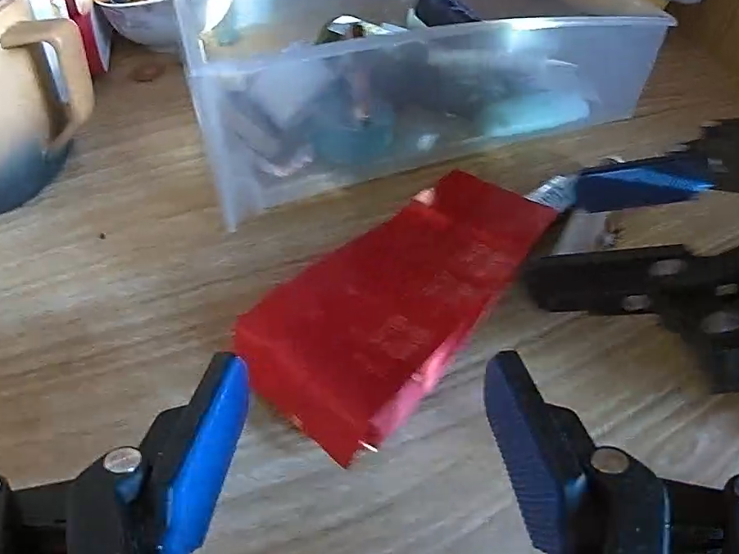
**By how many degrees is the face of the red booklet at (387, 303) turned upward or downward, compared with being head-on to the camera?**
42 degrees up

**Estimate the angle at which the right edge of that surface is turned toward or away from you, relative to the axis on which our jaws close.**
2 degrees away

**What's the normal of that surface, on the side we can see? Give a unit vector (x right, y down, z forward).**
[0.06, -0.70, -0.71]

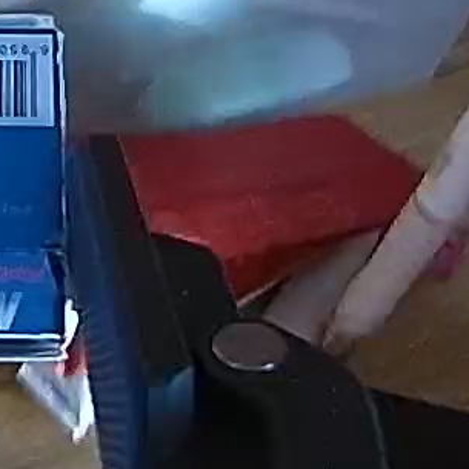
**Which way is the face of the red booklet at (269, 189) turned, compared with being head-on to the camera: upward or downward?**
Up

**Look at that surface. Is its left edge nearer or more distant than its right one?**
Nearer

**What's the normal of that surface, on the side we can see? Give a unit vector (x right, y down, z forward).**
[0.33, -0.80, -0.50]

